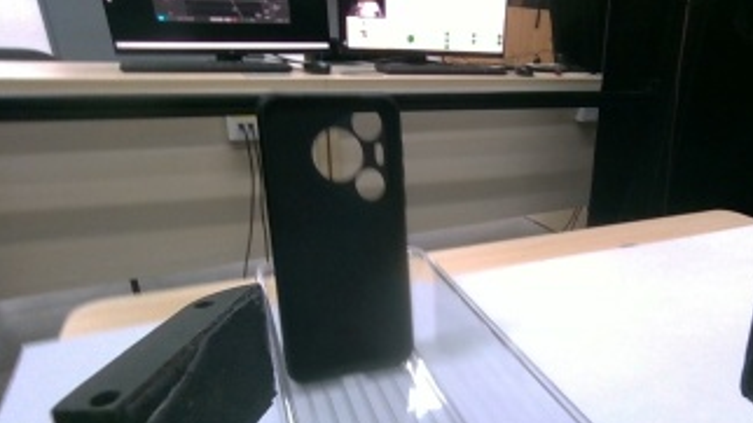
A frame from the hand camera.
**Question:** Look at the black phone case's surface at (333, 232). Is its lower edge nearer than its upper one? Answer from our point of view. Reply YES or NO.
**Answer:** NO

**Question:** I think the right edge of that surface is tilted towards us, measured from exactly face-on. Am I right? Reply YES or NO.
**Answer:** NO

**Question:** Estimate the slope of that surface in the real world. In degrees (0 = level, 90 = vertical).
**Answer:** 79 degrees

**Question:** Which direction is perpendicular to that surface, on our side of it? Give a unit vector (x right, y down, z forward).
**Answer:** x=0.23, y=0.12, z=-0.97

